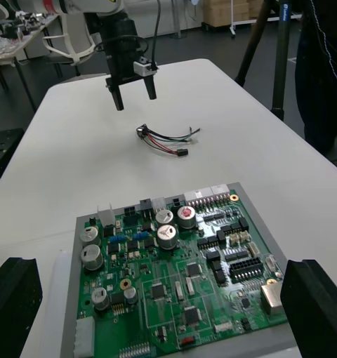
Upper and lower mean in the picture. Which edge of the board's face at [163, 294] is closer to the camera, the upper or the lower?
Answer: the lower edge
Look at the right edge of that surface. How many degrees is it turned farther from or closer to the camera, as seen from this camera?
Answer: closer to the camera by 9 degrees
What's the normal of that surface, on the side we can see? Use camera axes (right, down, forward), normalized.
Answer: x=-0.12, y=-0.75, z=-0.65
